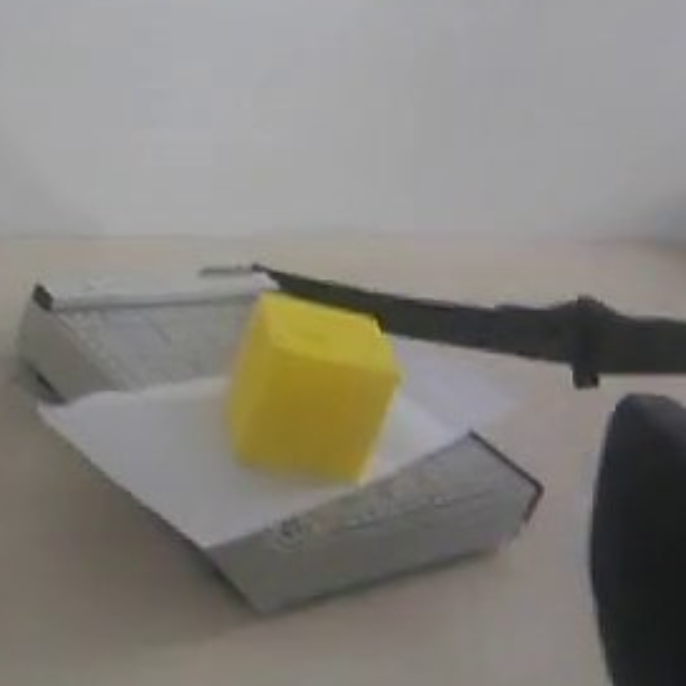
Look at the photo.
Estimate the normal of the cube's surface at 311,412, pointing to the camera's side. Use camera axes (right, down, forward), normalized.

(0.16, 0.48, -0.86)

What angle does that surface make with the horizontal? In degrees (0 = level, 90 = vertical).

89 deg

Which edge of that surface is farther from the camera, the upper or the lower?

lower

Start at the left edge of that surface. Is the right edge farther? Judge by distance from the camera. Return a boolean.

true

